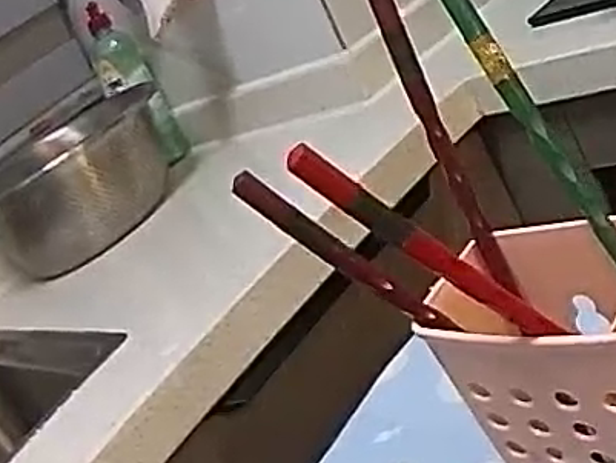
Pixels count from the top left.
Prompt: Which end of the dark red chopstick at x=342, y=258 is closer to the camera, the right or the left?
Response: left

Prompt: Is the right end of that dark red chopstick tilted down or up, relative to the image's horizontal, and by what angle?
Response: 36° down

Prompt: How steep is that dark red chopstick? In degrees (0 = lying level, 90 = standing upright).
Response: 66°

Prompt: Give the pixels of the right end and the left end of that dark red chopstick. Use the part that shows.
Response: x=452, y=334 and x=235, y=177

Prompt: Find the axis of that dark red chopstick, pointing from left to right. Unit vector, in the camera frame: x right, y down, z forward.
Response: [0.80, 0.56, 0.19]

